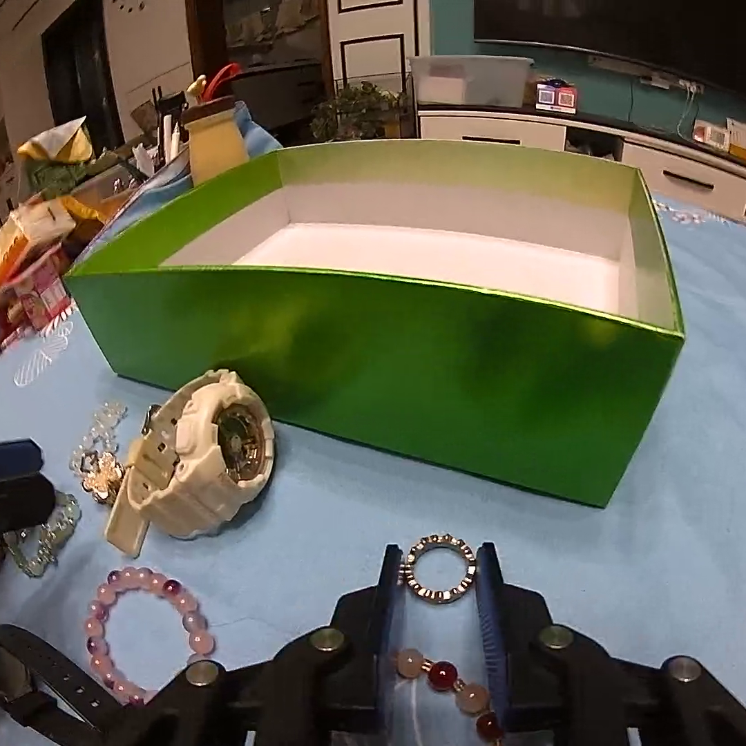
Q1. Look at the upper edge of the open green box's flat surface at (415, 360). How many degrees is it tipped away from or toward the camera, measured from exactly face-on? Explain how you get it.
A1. Normal (right, down, forward): x=-0.43, y=0.64, z=-0.64
Result: 41° toward the camera.

